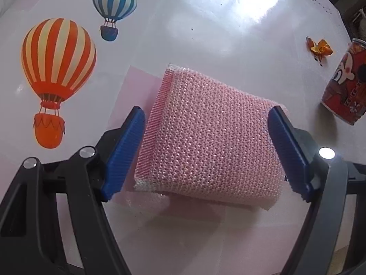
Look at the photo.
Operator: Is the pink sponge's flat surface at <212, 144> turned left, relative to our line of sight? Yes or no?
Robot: no
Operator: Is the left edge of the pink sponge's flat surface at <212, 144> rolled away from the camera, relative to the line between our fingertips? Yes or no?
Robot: no
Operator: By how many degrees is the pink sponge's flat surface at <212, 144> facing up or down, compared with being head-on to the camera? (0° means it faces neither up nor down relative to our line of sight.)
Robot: 13 degrees up
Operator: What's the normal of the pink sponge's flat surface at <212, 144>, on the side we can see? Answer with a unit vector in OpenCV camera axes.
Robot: [0.29, -0.23, -0.93]
